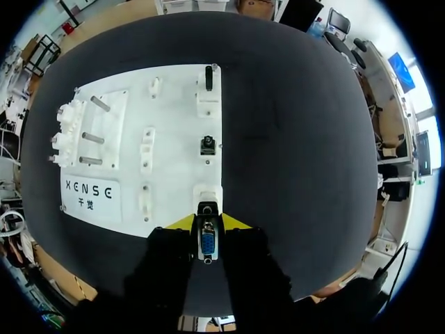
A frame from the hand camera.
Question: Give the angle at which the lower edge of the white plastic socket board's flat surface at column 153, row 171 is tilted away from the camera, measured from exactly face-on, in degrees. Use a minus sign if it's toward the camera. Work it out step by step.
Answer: Normal (right, down, forward): [0.14, -0.04, -0.99]
Result: -1

